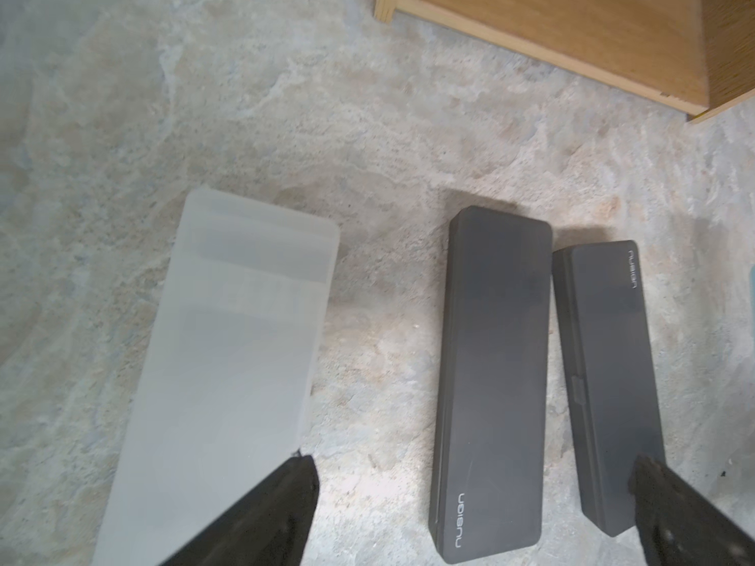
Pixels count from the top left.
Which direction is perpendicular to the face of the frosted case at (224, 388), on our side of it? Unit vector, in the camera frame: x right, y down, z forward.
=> [0.16, 0.00, -0.99]
